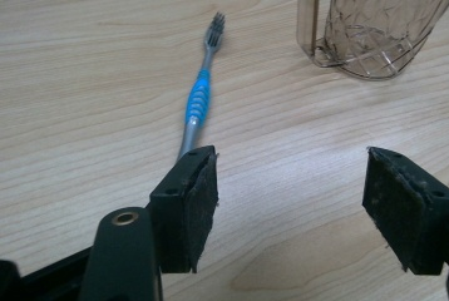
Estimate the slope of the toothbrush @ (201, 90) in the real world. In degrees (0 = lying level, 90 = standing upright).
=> 3°
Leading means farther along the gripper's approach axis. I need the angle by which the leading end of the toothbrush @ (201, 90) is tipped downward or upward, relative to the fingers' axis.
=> 38° up
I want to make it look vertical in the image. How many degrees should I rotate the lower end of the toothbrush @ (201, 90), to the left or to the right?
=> turn it 13° right
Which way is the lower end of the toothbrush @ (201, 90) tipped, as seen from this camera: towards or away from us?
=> towards
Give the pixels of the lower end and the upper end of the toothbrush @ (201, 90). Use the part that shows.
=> (185, 161) and (219, 12)
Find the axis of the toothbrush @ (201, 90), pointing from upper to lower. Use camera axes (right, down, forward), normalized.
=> [-0.11, 0.82, -0.56]
